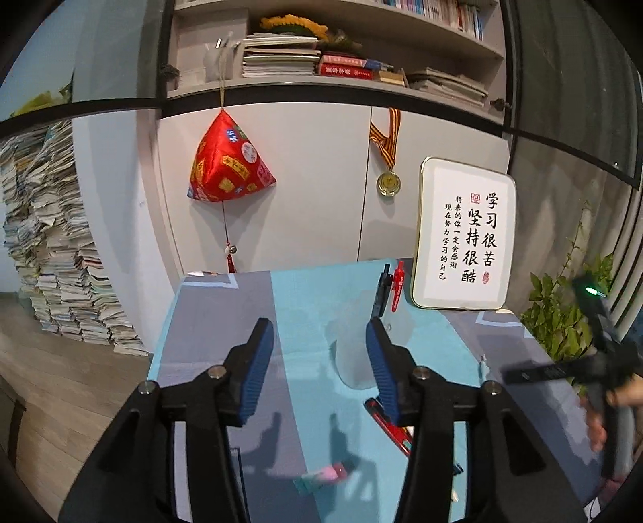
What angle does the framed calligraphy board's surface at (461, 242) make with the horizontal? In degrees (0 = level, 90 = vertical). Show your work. Normal (right, down, forward): x=-0.10, y=0.12, z=-0.99
Up: x=0.03, y=-0.84, z=-0.54
Result: 65°
